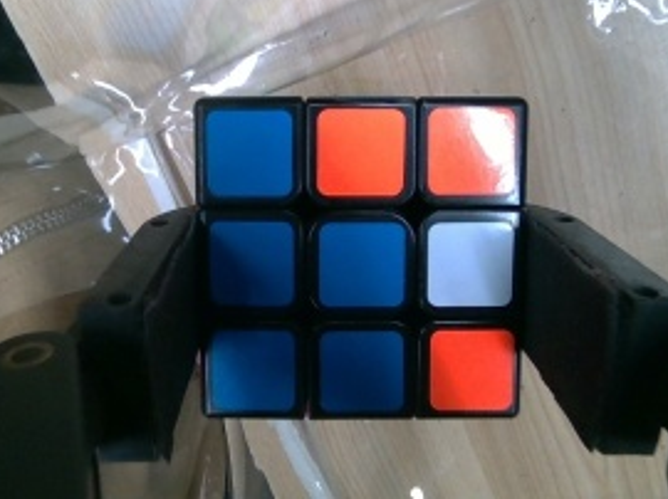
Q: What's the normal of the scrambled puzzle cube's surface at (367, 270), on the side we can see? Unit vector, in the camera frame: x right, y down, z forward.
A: x=0.02, y=0.12, z=-0.99
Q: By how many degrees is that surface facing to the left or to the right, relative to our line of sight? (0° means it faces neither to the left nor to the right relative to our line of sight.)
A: right by 4 degrees
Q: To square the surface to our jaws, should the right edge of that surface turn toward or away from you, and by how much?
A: turn it away from me by 2 degrees
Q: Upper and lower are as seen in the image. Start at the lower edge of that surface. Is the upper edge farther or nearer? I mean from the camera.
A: nearer
